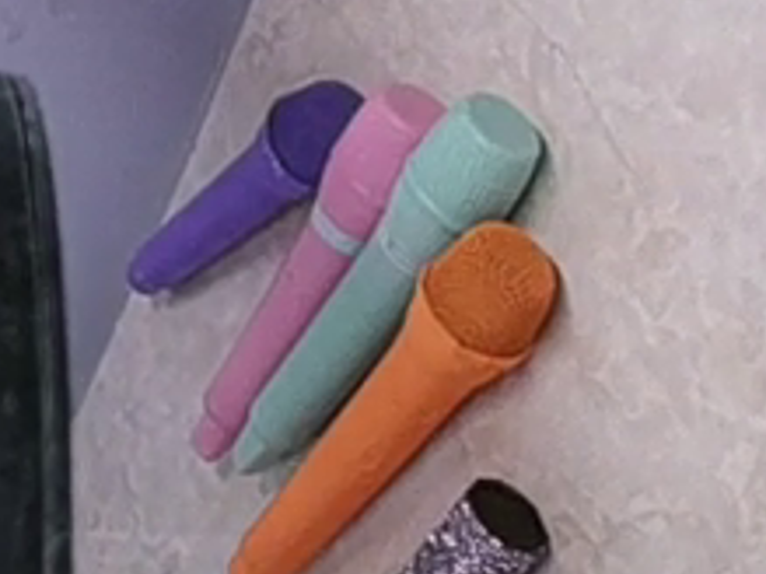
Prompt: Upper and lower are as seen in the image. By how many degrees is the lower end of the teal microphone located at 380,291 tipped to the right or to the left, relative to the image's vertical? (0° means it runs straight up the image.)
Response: 36 degrees left

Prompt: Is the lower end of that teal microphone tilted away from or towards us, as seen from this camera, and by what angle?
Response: 44 degrees away

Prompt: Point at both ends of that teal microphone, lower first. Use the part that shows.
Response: 242,472 and 508,103

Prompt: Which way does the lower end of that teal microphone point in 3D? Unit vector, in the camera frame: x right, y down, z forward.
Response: x=-0.45, y=0.60, z=0.66

